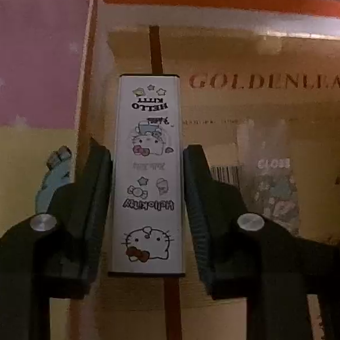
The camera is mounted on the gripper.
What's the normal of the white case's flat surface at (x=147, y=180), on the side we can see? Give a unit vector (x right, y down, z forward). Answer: x=0.07, y=-0.32, z=-0.94
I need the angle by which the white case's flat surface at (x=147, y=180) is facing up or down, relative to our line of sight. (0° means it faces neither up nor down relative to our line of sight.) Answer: 17° up
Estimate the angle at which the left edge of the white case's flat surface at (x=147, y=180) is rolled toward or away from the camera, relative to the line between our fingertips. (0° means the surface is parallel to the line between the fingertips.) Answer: 0°
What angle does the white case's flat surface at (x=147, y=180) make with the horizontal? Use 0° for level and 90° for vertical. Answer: 7°
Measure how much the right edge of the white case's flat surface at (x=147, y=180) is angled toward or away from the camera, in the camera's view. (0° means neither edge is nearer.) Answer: 1° away
